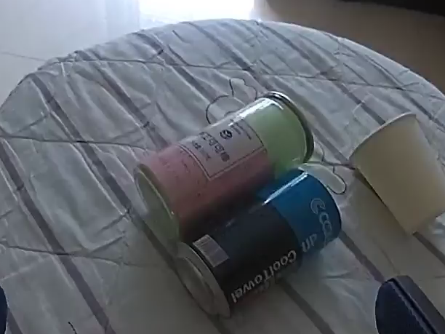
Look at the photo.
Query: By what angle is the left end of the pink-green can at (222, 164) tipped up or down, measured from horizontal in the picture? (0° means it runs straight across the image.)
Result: 32° down
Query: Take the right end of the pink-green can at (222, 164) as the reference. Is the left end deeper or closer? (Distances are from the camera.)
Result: Closer
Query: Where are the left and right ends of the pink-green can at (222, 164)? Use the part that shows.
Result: (143, 213) and (301, 114)
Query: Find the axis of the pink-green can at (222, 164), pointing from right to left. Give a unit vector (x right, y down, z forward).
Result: [-0.78, 0.49, -0.38]
